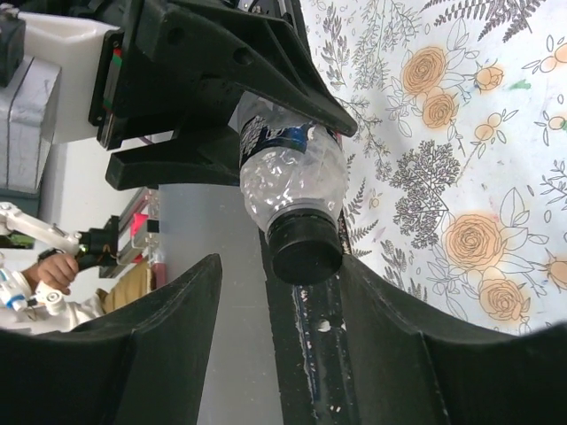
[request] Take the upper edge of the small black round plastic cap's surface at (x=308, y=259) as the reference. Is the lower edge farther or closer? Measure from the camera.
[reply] farther
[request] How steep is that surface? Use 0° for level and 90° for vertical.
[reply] 65 degrees
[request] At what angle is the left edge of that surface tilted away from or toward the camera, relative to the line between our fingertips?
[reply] 0 degrees
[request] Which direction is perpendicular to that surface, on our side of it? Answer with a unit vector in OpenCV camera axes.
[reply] x=0.00, y=0.58, z=-0.81
